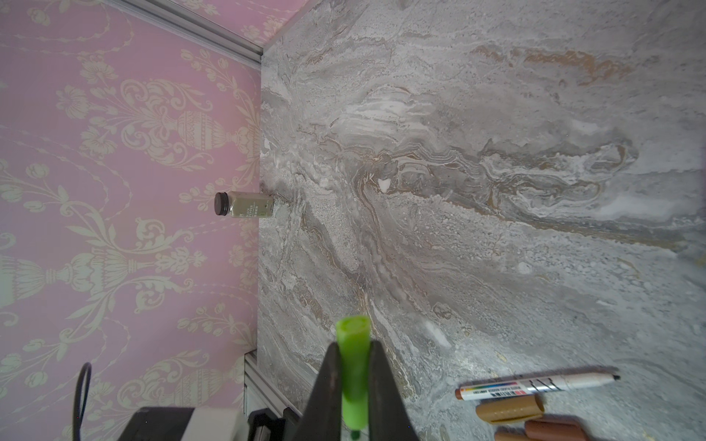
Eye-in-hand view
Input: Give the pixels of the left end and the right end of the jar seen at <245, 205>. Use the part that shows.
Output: <213, 204> and <274, 205>
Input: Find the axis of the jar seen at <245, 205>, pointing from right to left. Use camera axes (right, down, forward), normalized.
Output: (-0.72, 0.01, -0.69)
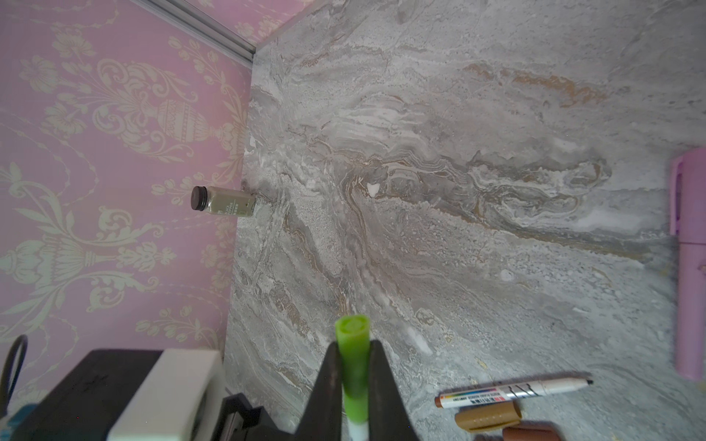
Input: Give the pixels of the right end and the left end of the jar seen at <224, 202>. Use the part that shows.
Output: <254, 206> and <191, 198>
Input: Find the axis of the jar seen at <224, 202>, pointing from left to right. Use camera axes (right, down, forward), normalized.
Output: (0.66, 0.08, 0.75)
